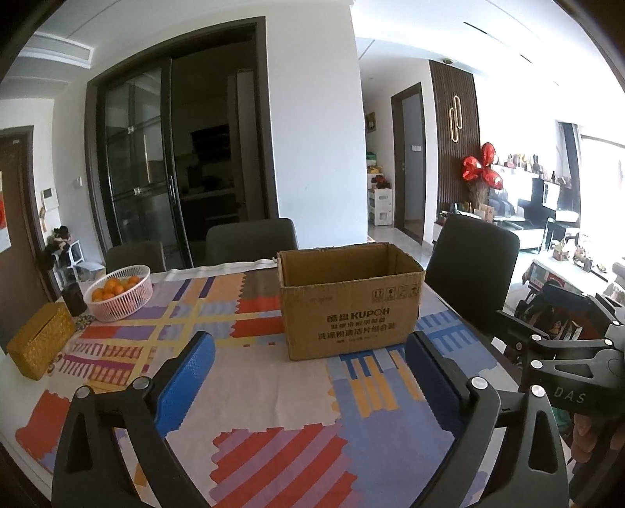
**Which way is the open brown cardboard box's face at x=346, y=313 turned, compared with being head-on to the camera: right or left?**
Right.

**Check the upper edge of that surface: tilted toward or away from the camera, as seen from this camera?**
Toward the camera.

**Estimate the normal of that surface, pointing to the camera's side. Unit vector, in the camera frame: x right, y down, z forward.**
x=0.12, y=0.37, z=-0.92

